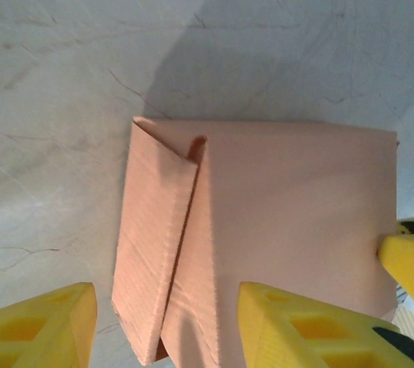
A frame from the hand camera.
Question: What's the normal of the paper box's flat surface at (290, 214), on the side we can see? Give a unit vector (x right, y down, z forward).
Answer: (0.63, 0.08, -0.77)

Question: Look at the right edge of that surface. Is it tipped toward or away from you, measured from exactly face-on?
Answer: Away from me.

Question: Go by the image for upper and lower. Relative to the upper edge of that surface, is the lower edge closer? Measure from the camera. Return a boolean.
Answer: False

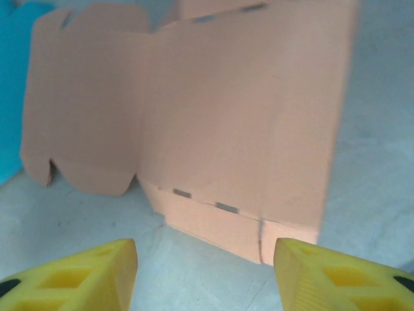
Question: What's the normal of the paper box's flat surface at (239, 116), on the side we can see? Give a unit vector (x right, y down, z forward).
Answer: (-0.62, 0.02, -0.79)

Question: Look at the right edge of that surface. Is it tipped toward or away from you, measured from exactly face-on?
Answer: Toward me.

